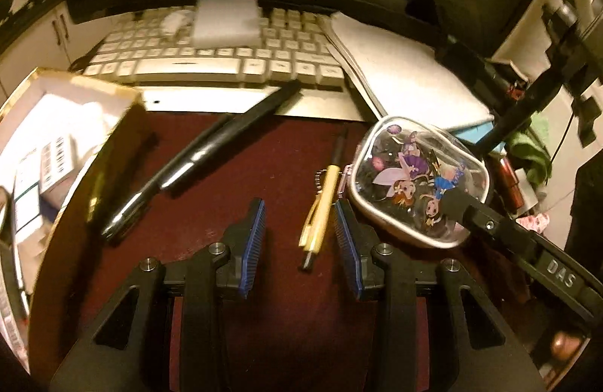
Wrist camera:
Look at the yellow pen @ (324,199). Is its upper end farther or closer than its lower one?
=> farther
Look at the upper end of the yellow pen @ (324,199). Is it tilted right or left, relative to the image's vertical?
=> right
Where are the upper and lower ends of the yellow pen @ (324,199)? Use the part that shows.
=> (345,126) and (301,270)
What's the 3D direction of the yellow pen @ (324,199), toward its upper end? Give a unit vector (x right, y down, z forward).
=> x=0.30, y=-0.82, z=0.48
